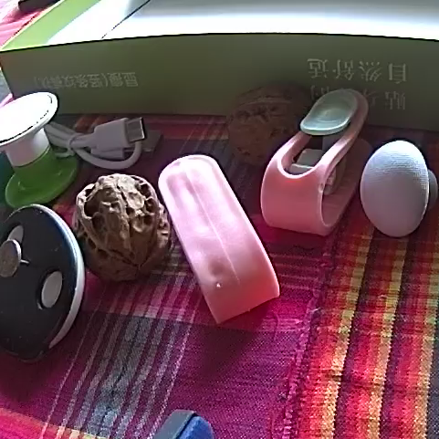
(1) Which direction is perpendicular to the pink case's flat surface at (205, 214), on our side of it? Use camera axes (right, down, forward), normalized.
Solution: (-0.21, -0.65, -0.73)
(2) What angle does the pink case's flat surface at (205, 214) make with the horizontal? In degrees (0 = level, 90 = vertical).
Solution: 6 degrees
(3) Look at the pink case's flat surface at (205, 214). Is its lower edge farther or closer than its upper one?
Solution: closer
